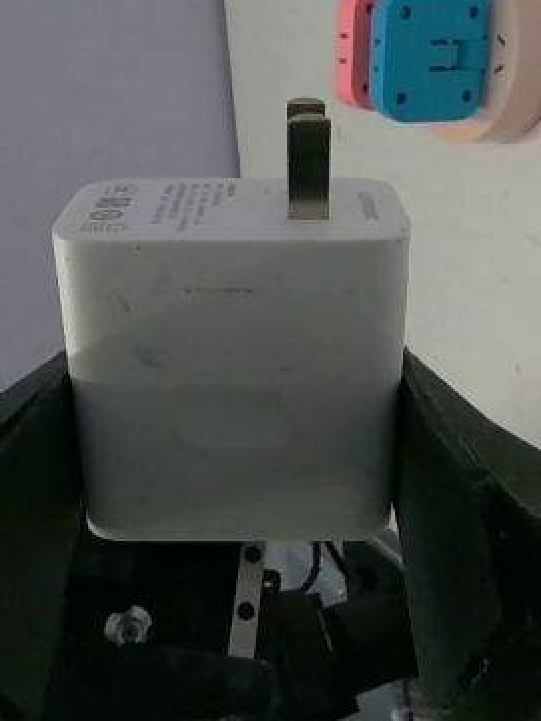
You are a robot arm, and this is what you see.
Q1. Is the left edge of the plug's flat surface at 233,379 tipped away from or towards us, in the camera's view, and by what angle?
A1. Away by 3 degrees

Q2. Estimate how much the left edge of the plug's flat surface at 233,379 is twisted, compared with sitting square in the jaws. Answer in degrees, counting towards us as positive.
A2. 0

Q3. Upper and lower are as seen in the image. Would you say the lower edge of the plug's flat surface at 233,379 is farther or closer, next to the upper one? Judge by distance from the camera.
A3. Farther

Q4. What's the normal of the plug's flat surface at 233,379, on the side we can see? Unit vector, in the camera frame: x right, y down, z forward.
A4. x=0.00, y=0.49, z=-0.87

